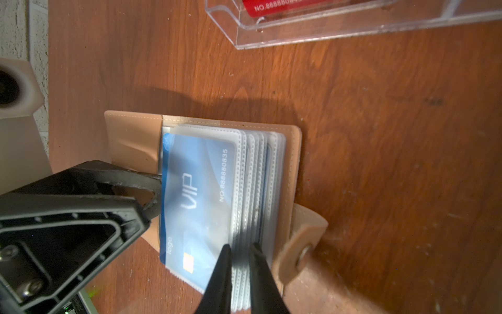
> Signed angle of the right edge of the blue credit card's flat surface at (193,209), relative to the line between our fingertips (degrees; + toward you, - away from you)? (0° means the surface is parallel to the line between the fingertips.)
31
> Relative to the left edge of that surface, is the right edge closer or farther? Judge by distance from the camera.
closer
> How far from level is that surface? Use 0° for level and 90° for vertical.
1 degree
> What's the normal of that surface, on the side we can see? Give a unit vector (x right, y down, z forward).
x=-0.48, y=0.06, z=-0.87
